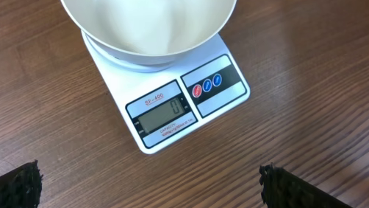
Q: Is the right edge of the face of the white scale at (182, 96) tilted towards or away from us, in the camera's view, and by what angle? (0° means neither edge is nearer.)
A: Away by 14 degrees.
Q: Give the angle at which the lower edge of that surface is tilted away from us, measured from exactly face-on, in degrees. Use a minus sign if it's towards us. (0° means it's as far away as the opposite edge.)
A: -8
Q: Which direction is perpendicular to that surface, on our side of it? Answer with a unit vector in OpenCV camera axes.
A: x=0.25, y=-0.11, z=-0.96
